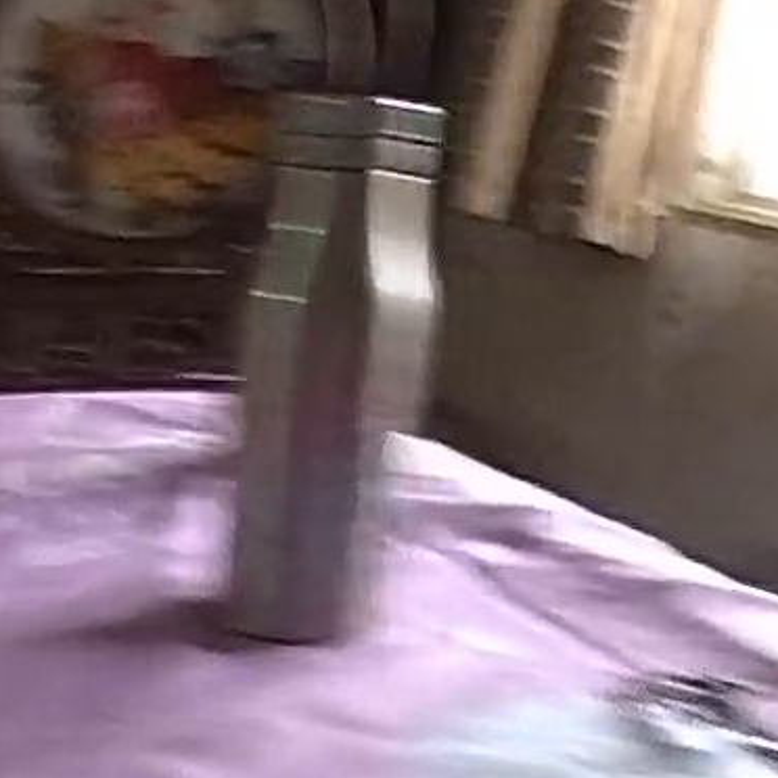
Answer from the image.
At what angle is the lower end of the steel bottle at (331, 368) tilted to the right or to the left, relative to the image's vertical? left by 8 degrees
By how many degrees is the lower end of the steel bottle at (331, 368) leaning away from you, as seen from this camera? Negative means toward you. 3
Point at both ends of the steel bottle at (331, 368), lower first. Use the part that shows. (298, 645) and (373, 95)
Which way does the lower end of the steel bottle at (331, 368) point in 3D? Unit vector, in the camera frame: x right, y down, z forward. [-0.12, 0.99, 0.07]
